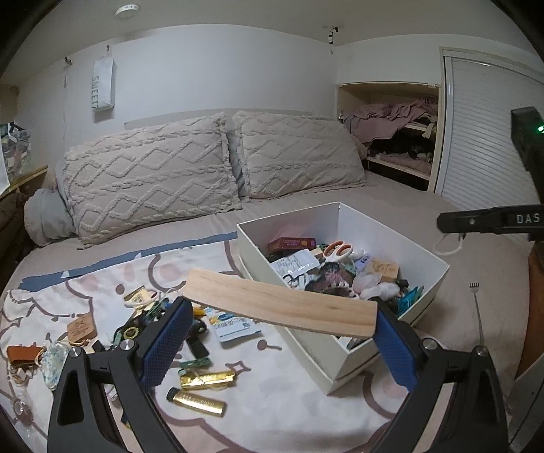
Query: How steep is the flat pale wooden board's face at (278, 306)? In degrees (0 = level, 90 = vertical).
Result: 26°
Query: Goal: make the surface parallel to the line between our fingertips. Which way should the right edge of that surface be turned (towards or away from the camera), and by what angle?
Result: turn it 3° away from the camera
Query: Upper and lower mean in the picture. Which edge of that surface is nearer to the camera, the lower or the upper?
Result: the lower edge
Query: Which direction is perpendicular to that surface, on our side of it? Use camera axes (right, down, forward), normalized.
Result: x=-0.05, y=-0.59, z=-0.80
